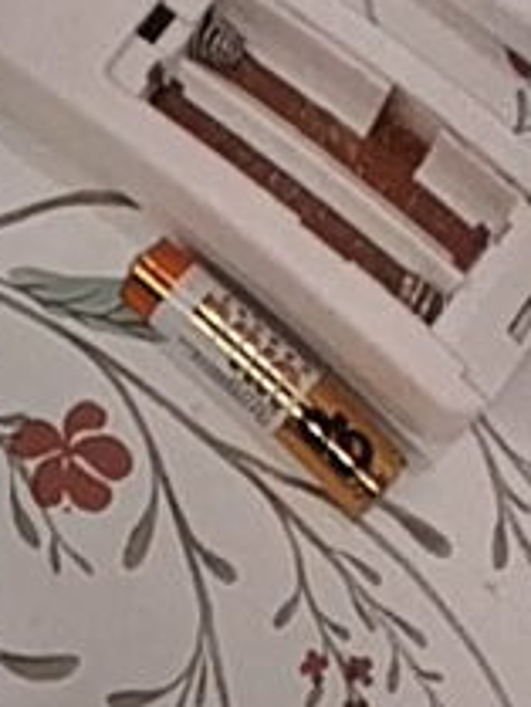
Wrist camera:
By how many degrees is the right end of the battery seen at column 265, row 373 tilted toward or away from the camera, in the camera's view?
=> 3 deg toward
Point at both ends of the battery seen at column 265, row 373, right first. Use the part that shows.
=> column 390, row 488 and column 135, row 264
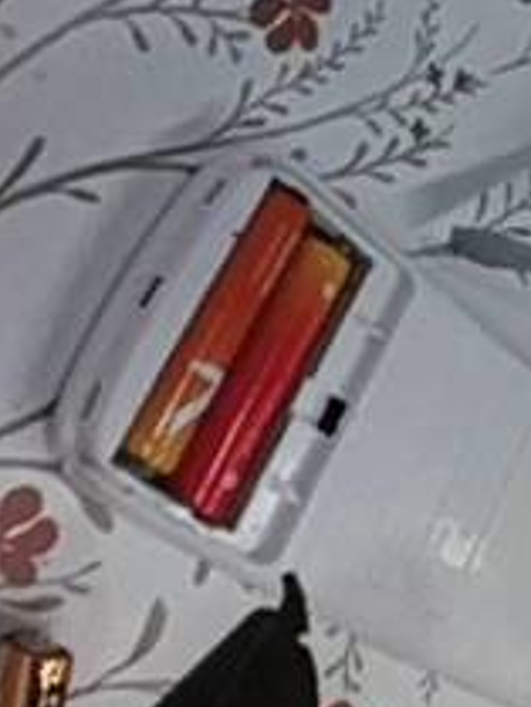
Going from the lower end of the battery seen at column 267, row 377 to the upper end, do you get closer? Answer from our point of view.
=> nope
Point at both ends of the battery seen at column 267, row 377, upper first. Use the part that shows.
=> column 343, row 240 and column 194, row 515
